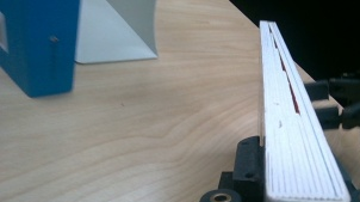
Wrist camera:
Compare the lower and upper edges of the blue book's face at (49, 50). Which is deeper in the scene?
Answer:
the lower edge
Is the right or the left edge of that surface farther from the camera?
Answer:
the right edge
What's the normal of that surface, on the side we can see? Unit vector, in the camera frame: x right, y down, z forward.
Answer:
[0.57, 0.66, -0.49]
